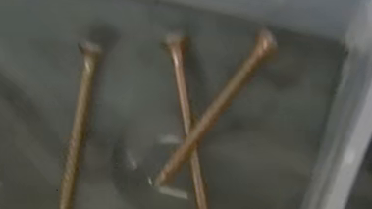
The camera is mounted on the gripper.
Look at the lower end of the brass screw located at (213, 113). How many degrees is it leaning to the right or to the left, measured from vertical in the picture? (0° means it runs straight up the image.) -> Left by 38 deg.
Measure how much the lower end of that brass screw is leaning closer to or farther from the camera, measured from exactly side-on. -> Farther by 3 deg.
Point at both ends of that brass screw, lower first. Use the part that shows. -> (157, 186) and (273, 35)
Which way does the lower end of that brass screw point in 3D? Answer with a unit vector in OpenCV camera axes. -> (-0.64, 0.77, 0.06)
